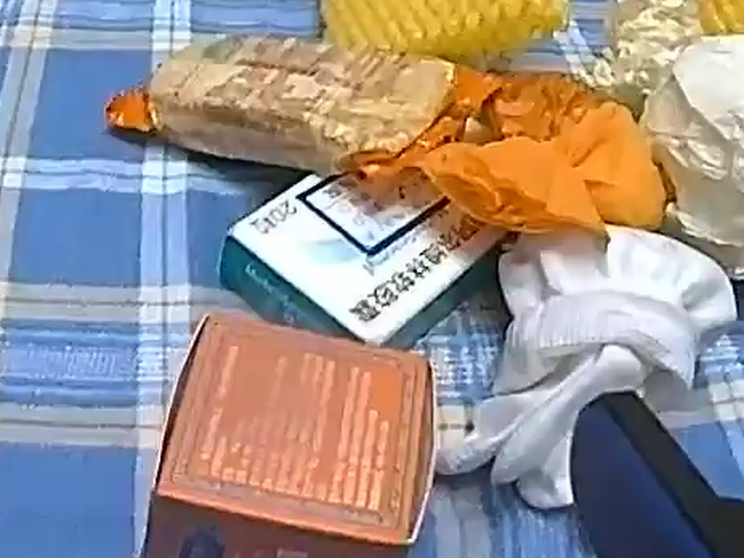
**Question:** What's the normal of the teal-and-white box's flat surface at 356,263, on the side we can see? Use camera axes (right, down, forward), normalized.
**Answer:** [0.18, -0.64, -0.75]

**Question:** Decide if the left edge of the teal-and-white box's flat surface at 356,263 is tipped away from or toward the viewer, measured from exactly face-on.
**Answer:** toward

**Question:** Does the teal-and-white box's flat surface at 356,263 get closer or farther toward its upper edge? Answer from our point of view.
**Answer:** farther

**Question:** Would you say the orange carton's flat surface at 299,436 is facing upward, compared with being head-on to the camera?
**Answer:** yes

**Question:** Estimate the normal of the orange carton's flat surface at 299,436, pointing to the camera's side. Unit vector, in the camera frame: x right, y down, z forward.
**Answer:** [0.21, -0.64, -0.74]

